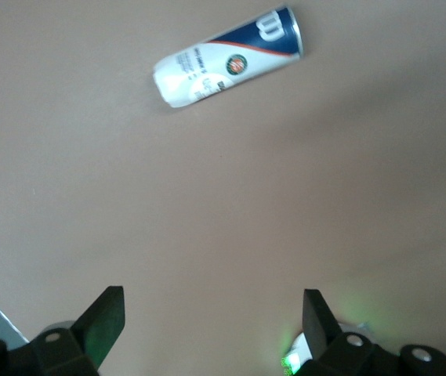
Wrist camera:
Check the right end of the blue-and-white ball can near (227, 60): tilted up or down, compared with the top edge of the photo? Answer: Up.
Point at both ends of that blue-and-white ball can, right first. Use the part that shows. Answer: (298, 28) and (160, 91)
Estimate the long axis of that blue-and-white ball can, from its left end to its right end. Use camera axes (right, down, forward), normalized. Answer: [0.92, -0.36, -0.18]
